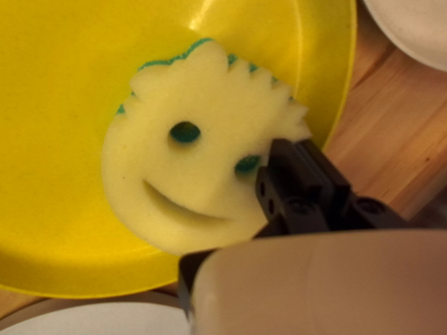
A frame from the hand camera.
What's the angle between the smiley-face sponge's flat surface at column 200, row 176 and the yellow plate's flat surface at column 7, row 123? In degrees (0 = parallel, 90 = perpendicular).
12 degrees.
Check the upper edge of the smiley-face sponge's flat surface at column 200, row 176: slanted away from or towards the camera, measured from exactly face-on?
Towards.
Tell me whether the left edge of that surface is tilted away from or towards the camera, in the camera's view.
Towards.
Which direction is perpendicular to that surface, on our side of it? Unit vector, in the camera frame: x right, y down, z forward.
(0.21, 0.38, -0.90)
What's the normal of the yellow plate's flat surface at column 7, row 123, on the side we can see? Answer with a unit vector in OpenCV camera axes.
(0.36, 0.49, -0.80)
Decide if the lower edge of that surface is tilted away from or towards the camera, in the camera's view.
Away.
